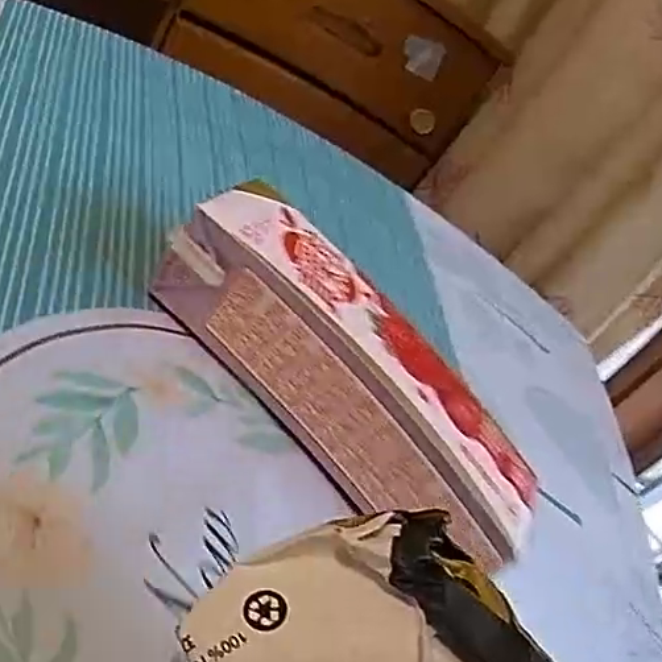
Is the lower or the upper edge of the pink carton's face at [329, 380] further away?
Lower.
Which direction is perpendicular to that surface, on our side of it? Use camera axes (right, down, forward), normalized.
[-0.31, 0.31, -0.90]
